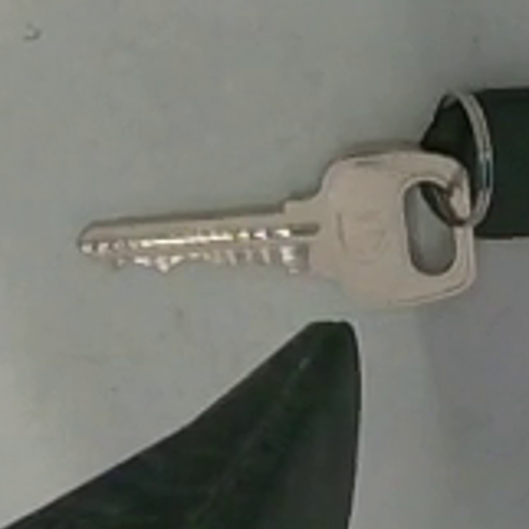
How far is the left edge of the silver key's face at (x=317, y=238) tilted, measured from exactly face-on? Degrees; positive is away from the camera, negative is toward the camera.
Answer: 5
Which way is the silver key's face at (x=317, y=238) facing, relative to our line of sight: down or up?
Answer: Down.
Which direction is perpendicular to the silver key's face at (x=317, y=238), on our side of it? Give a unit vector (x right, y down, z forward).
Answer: (-0.11, 0.51, -0.85)
